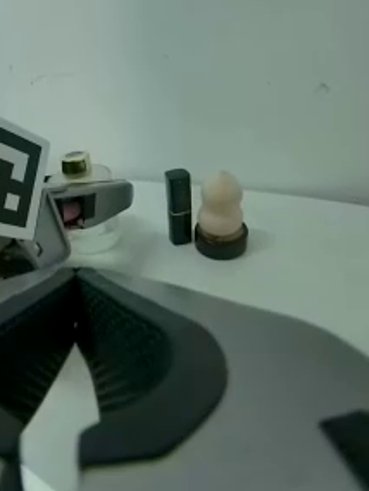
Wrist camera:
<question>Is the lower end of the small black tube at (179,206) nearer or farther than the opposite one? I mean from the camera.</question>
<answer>farther</answer>
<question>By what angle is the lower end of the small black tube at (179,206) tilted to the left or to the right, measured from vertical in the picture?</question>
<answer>to the right by 4 degrees</answer>
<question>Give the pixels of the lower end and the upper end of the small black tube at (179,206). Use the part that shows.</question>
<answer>(181,245) and (177,169)</answer>
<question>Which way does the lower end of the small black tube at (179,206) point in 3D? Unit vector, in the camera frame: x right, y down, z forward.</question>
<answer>(0.02, 0.73, 0.69)</answer>
